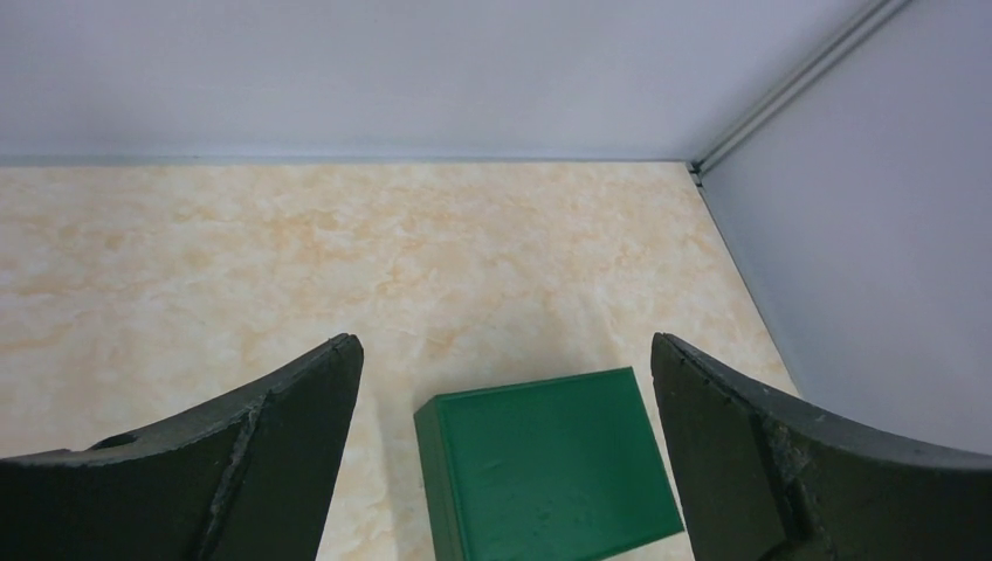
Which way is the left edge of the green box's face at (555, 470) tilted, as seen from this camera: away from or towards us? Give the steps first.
Normal (right, down, forward): (0.35, -0.46, -0.81)
Result: towards us
